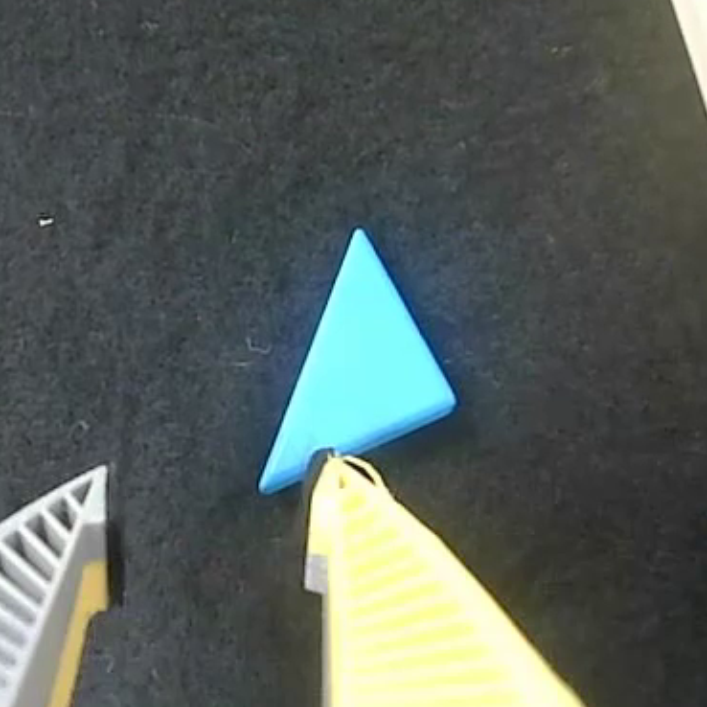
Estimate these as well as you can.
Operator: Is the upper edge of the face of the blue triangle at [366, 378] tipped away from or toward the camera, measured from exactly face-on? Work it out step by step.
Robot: Normal (right, down, forward): (-0.04, -0.23, -0.97)
Result: Away from the camera
